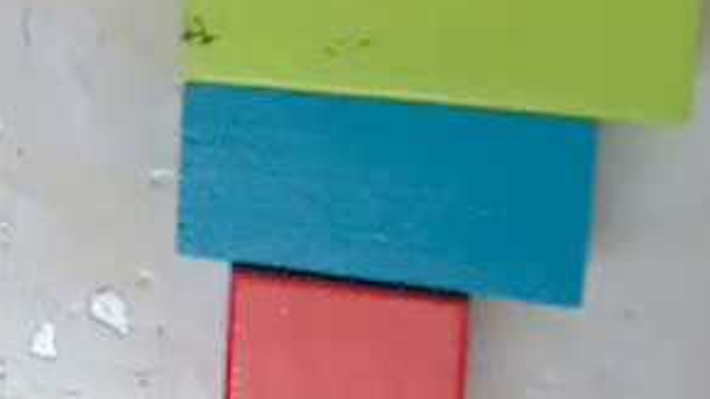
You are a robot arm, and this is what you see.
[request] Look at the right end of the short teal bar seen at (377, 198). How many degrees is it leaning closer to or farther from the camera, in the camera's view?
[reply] 1° farther.
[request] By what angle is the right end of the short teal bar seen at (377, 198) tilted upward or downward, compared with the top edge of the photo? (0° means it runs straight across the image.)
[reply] 6° down.
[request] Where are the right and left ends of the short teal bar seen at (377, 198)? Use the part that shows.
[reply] (596, 219) and (178, 179)
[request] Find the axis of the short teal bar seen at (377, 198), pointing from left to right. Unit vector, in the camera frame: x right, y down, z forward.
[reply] [1.00, 0.07, 0.01]
